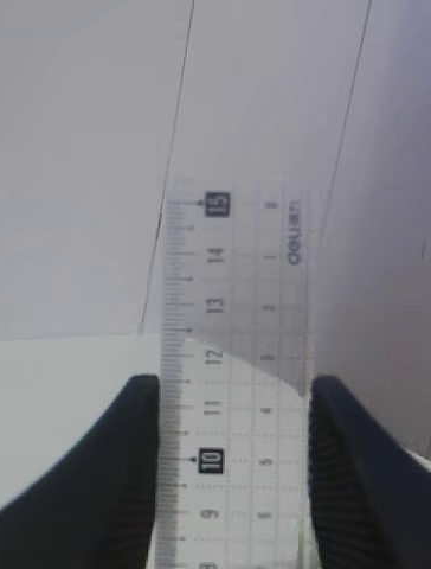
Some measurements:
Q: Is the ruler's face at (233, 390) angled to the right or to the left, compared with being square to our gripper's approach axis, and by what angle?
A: 4° to the right.
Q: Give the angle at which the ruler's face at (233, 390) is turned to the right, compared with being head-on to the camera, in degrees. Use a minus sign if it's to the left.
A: 5
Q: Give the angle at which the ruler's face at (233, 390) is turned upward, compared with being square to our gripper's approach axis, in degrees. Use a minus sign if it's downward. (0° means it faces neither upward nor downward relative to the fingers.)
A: 25
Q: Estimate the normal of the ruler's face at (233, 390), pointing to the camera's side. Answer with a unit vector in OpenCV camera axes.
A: [0.05, -0.03, -1.00]
